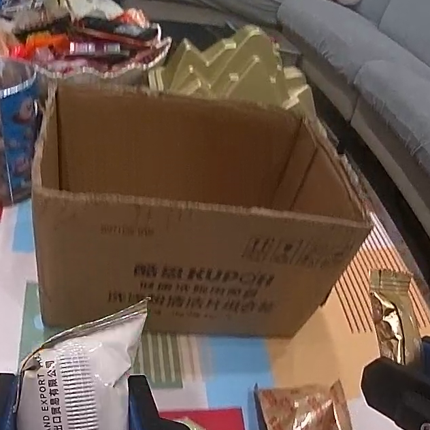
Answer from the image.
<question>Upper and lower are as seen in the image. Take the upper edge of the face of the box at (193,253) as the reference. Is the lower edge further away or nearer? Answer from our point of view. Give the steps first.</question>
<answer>Normal (right, down, forward): (0.14, 0.70, -0.70)
Result: further away</answer>
